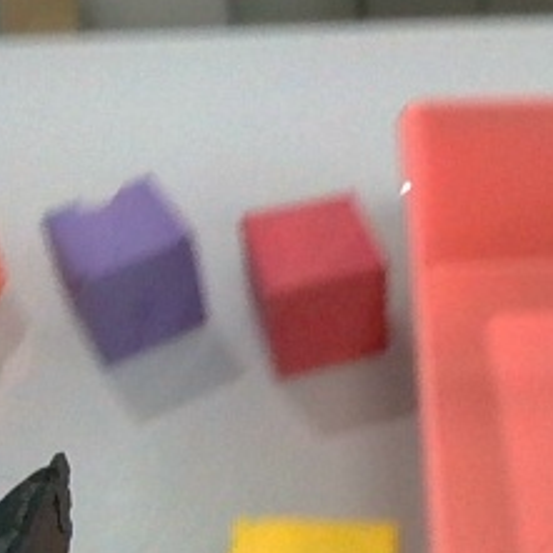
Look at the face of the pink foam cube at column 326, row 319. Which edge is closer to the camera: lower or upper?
Upper
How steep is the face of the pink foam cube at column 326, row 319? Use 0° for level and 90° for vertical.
89 degrees
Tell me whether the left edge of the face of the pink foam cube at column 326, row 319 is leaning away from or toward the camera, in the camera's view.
Toward
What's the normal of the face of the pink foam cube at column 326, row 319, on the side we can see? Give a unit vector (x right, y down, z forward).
[0.21, 0.65, -0.73]
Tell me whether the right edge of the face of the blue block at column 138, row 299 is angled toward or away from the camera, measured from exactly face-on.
Away
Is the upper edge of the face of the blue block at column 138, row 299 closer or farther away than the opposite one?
Closer
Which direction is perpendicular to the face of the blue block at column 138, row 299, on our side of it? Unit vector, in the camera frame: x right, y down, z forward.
[0.45, 0.59, -0.67]
